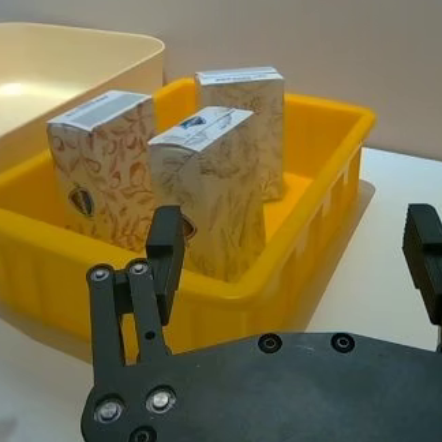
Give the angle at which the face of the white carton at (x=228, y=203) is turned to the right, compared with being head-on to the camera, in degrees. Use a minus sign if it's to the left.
60
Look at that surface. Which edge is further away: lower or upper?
The lower edge
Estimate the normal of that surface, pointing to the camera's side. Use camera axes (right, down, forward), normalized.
x=0.85, y=0.19, z=-0.50
